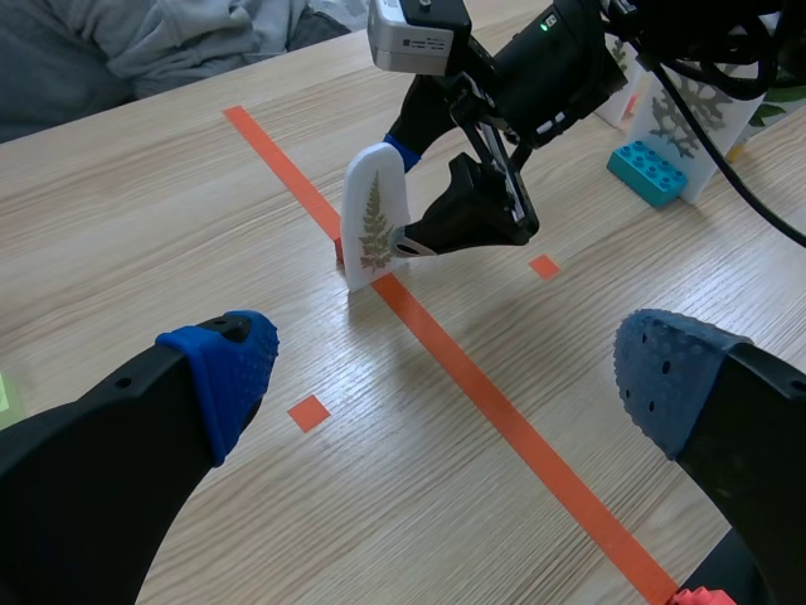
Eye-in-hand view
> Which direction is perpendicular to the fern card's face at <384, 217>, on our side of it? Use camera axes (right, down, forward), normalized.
x=0.52, y=0.65, z=-0.55
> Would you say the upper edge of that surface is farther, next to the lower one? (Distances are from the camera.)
Nope
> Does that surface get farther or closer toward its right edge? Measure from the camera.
Farther
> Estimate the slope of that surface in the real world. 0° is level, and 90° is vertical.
85°
